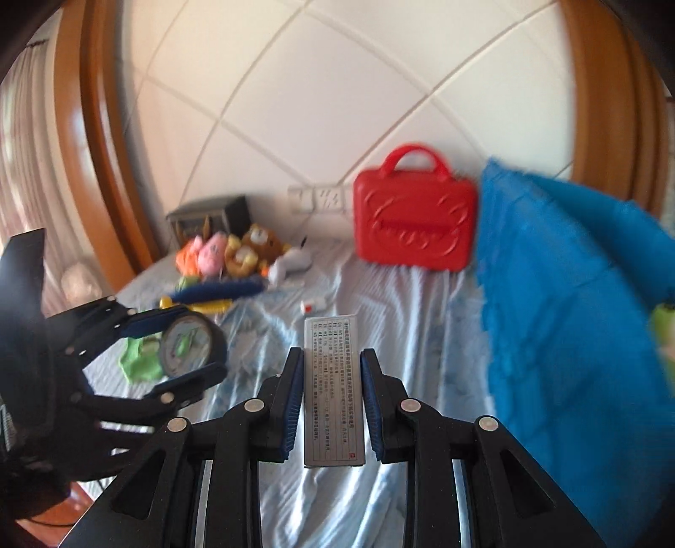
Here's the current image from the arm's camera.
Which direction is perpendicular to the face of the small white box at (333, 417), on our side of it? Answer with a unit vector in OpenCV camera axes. [-0.24, -0.55, -0.80]
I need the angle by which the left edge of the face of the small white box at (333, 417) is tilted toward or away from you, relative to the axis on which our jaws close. 15° away from me
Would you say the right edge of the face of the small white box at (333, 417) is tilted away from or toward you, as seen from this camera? toward me
